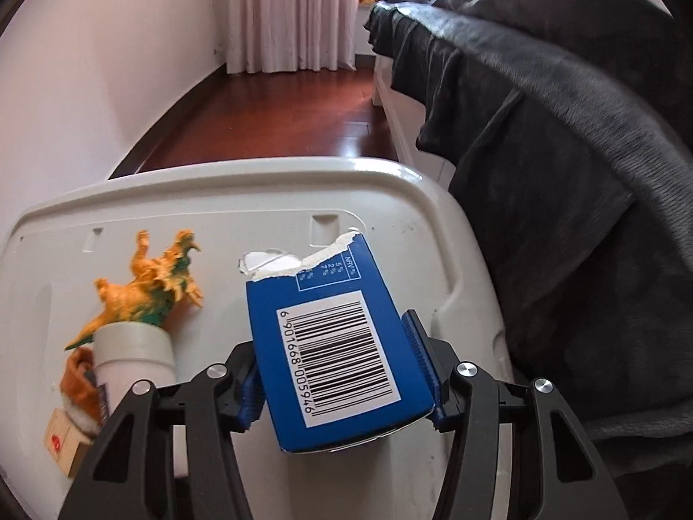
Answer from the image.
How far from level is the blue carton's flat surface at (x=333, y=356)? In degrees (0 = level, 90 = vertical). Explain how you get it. Normal (right, down, forward): (0.03, -0.49, -0.87)
Up: (0.04, -0.55, -0.84)
Result: 4 degrees
